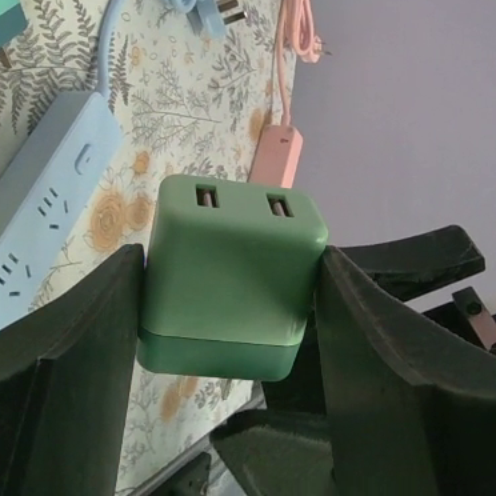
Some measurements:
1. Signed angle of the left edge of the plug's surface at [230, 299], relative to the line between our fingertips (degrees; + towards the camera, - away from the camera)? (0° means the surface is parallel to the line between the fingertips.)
7
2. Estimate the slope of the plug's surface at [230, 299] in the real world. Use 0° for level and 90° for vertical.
60°.
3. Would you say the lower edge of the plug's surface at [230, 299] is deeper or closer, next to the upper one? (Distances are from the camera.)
Deeper.
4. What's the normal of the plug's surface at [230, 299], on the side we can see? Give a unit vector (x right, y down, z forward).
(0.13, 0.48, -0.87)
